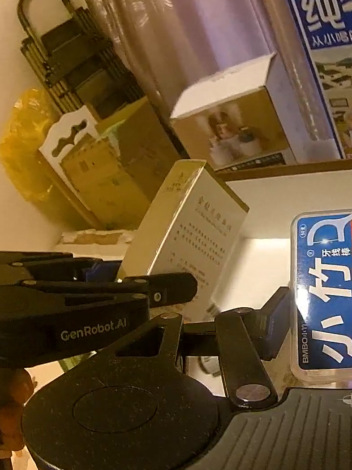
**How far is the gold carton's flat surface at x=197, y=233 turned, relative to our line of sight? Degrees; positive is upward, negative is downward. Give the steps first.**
Normal (right, down, forward): x=0.52, y=0.09, z=-0.85
Result: -6

